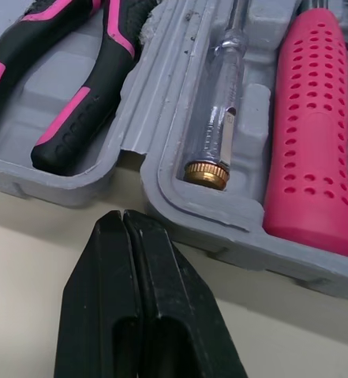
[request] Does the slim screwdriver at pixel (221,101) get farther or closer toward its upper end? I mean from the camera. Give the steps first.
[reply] Ends: upper (240,0); lower (204,186)
Axis, lower to upper (right, down, forward): [0.20, -0.84, 0.50]
Result: farther
